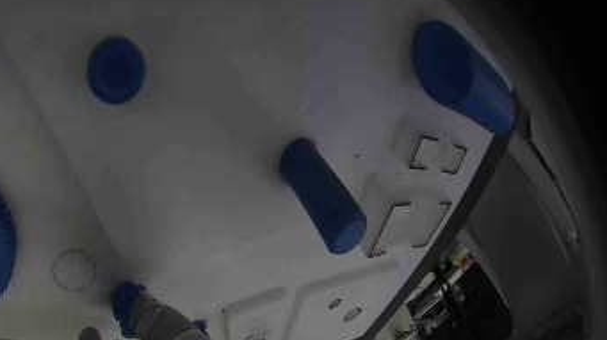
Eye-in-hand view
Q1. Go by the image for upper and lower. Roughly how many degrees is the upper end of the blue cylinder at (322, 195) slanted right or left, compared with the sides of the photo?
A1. 35° left.

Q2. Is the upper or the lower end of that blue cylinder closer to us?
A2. The lower end.

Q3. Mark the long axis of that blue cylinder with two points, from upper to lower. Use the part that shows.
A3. (286, 149) and (354, 246)

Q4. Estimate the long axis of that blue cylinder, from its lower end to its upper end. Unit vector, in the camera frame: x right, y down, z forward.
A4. x=-0.55, y=-0.58, z=0.60

